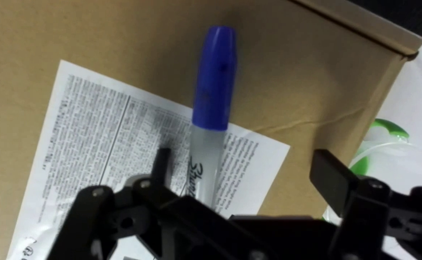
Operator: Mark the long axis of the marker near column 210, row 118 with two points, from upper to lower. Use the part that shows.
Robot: column 223, row 26 and column 199, row 206
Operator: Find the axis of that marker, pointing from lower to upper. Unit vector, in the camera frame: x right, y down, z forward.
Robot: [0.13, -0.96, -0.23]
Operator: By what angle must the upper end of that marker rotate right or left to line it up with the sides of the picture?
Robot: turn it left by 8°
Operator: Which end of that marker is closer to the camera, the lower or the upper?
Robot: the upper end
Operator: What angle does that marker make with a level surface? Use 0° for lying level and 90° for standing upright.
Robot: 1°
